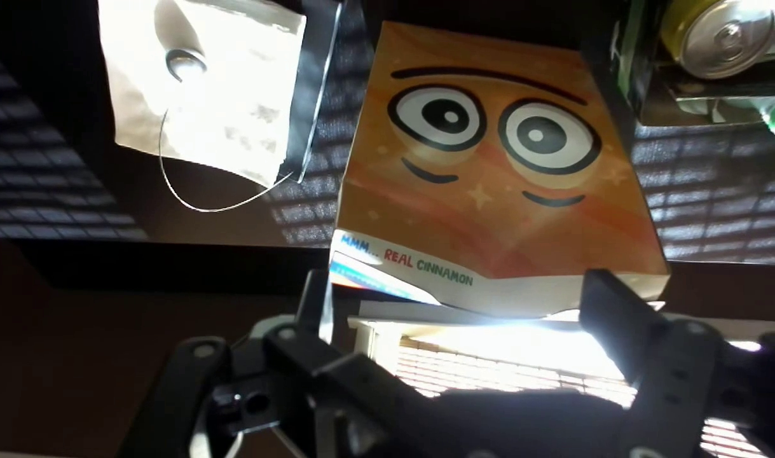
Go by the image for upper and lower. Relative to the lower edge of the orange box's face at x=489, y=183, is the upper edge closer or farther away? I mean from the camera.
Farther away.
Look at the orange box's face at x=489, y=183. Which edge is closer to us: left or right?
The left edge.
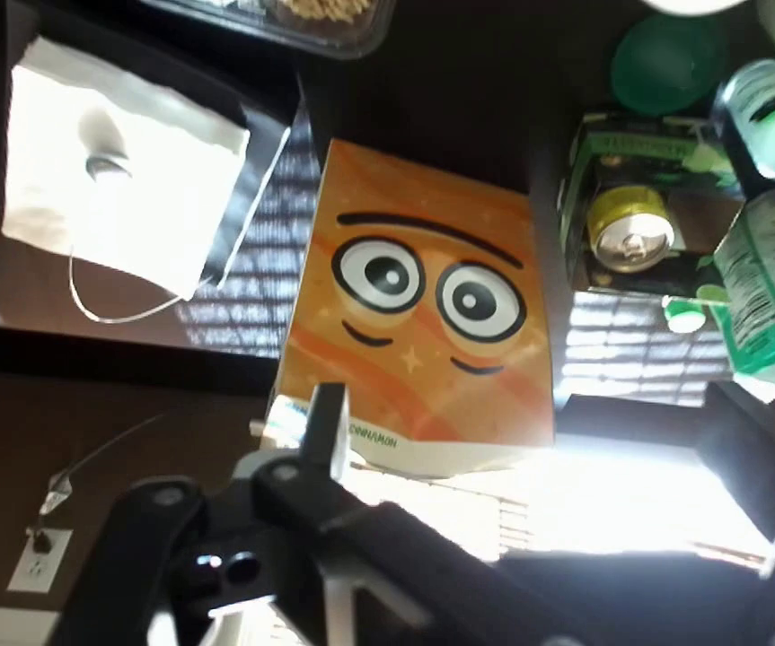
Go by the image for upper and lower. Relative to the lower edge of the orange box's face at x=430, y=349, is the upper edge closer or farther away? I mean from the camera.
Farther away.
